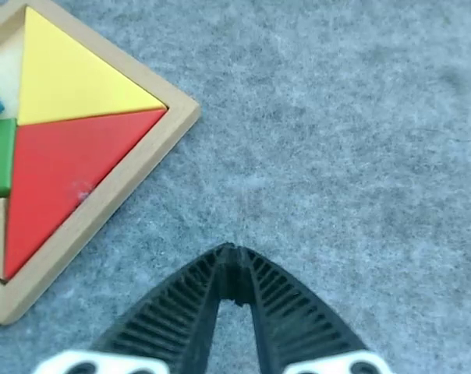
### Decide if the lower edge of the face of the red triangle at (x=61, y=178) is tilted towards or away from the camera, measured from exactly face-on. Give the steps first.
Normal (right, down, forward): [-0.07, -0.29, -0.95]
Result: towards

